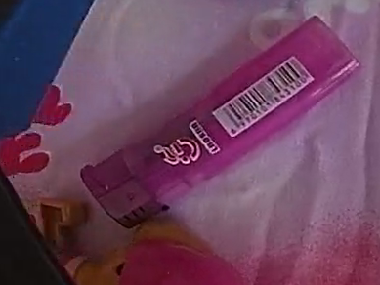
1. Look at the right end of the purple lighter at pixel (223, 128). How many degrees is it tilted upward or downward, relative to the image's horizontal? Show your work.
Ends: right (337, 36); left (103, 210)
Result: 37° up
